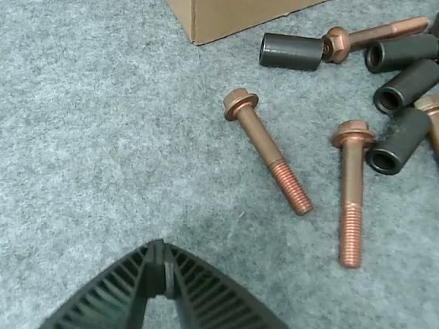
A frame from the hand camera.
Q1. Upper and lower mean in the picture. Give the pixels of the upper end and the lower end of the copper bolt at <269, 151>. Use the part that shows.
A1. <231, 91> and <307, 212>

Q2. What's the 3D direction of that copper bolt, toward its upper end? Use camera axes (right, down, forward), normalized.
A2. [-0.47, -0.82, 0.32]

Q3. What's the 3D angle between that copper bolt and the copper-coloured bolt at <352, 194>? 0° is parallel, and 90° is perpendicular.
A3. 36°

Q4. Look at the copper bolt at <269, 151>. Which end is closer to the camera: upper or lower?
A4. the lower end

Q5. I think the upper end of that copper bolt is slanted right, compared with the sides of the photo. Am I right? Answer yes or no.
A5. no

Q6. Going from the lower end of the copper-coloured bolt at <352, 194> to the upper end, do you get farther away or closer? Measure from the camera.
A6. farther away

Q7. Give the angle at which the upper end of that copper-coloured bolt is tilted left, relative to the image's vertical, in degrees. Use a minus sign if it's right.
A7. -2

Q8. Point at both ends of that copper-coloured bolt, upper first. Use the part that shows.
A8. <354, 120> and <350, 268>

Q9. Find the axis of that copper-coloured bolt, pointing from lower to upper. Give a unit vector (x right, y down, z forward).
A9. [0.14, -0.91, 0.39]

